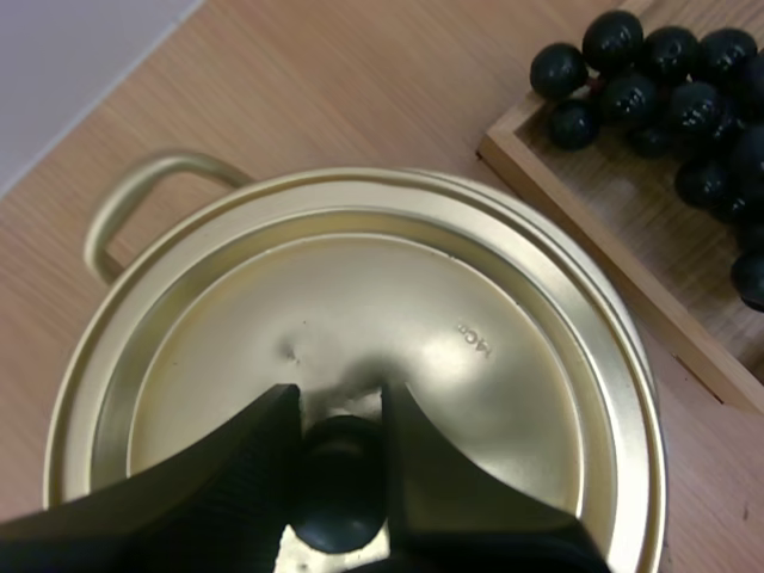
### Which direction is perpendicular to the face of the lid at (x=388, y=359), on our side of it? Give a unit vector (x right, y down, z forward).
[-0.06, -0.07, -1.00]

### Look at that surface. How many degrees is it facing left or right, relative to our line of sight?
3° left.

